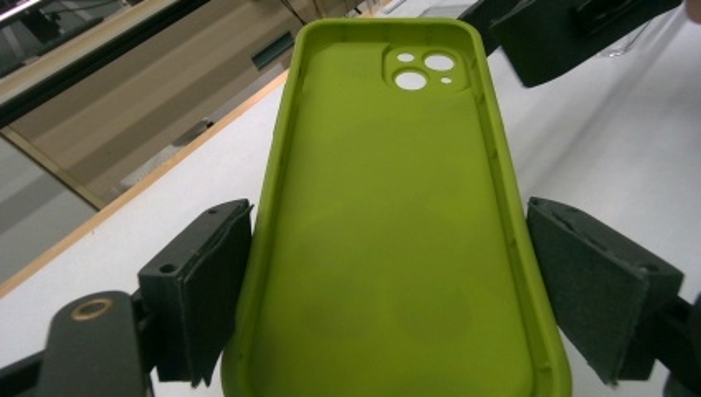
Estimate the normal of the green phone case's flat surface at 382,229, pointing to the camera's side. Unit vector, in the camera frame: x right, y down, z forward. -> [-0.03, -0.54, -0.84]
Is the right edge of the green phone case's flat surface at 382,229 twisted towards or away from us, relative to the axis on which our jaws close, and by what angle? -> 1° towards us
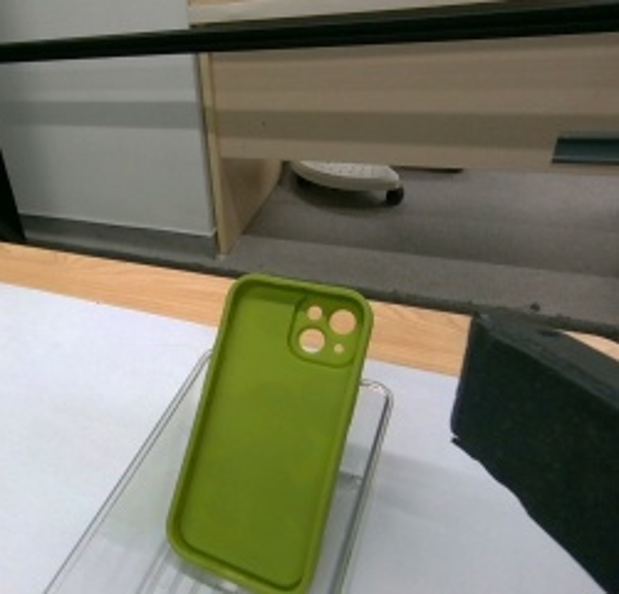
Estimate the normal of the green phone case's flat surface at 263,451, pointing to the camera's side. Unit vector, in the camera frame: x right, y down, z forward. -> [-0.13, -0.27, -0.96]
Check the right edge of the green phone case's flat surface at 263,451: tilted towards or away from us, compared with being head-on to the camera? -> towards us
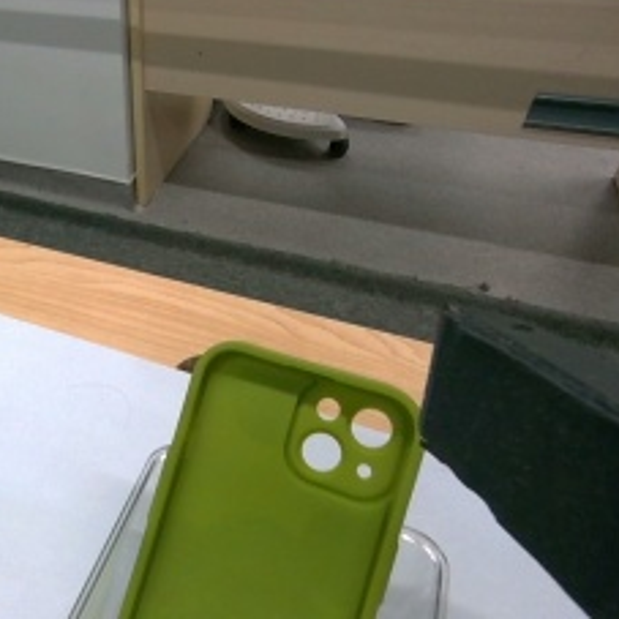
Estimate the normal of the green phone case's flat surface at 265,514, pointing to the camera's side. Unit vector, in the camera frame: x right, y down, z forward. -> [0.05, -0.16, -0.99]
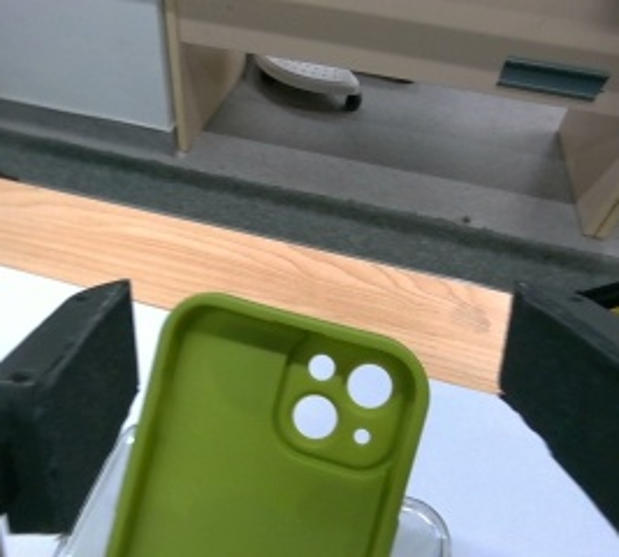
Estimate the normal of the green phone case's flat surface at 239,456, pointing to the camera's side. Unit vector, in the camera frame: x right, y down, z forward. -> [0.01, -0.08, -1.00]
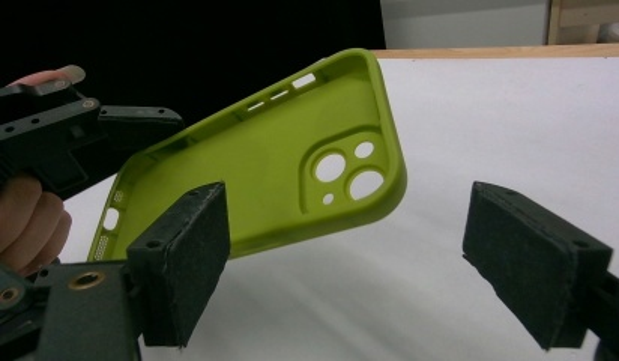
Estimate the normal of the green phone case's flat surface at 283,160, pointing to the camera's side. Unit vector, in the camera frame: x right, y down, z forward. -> [-0.53, -0.45, -0.72]
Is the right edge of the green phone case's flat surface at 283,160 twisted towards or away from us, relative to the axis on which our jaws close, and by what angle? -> 31° towards us
